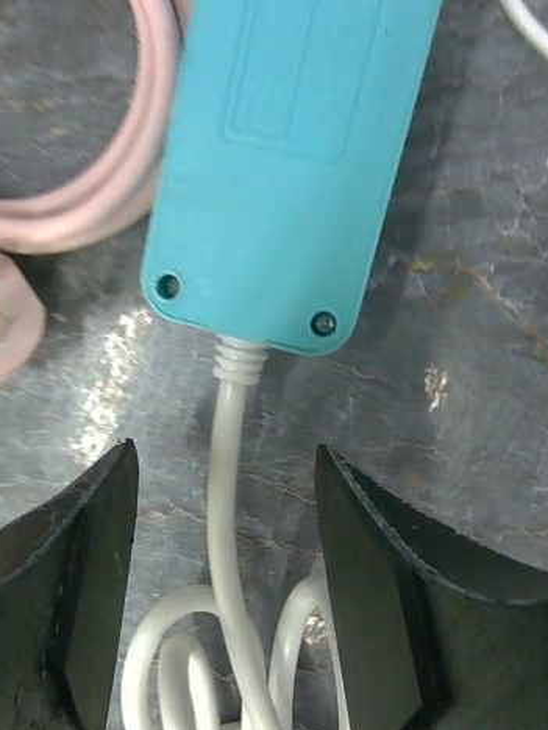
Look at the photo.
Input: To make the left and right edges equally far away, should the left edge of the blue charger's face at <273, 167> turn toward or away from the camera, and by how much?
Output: turn it 7 deg toward the camera
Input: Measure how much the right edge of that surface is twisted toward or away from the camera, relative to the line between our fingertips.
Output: 10 deg toward the camera
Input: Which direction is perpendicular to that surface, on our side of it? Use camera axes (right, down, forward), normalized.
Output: [-0.11, 0.16, -0.98]
